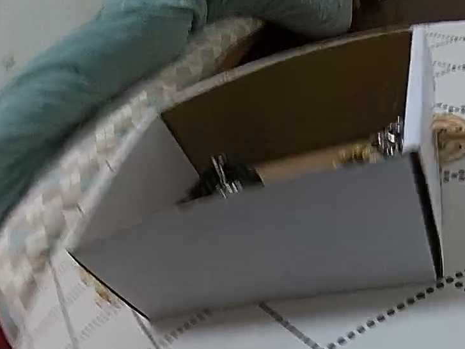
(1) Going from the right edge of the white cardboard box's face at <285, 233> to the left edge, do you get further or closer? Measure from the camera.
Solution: Further
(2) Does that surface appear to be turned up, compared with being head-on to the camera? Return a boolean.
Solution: False
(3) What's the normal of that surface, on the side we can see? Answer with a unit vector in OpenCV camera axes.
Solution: [-0.27, 0.67, -0.69]
